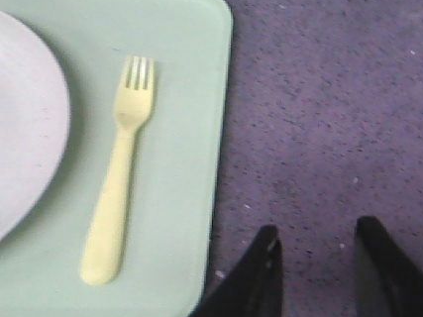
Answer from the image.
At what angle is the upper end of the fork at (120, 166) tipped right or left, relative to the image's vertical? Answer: 12° right
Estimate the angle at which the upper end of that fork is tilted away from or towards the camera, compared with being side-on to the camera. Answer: 19° away
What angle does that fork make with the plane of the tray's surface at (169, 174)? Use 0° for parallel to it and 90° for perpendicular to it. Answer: 1°
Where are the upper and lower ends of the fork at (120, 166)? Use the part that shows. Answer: (142, 56) and (95, 285)
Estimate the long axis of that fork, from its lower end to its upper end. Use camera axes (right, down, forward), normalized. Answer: [0.10, -0.93, 0.35]
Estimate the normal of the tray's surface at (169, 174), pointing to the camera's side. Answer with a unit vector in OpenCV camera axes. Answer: [0.01, -0.32, -0.95]
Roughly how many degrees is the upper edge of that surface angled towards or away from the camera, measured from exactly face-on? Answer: 17° away
